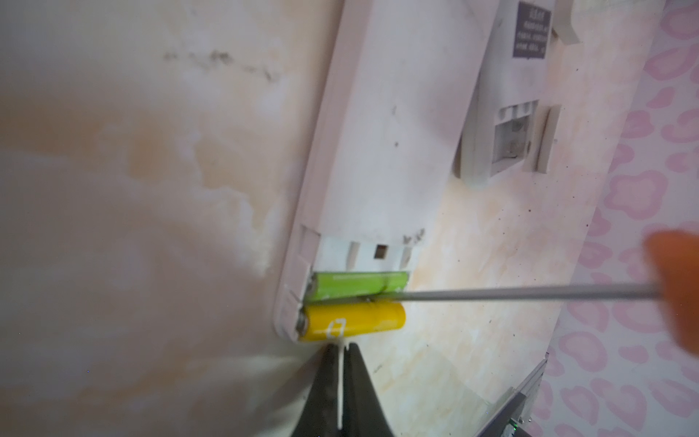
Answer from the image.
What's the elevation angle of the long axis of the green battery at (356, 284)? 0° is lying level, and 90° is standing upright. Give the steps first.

Ends: right (409, 280); left (304, 288)
Axis, left to right (right, down, forward): [0.78, 0.10, 0.62]
Up: [0.63, 0.24, -0.74]
Result: 3 deg

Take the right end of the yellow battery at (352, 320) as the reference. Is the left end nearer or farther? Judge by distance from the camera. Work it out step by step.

Ends: left (299, 325); right (405, 314)
Axis, right to left (right, down, forward): [-0.80, -0.14, -0.58]
Result: nearer

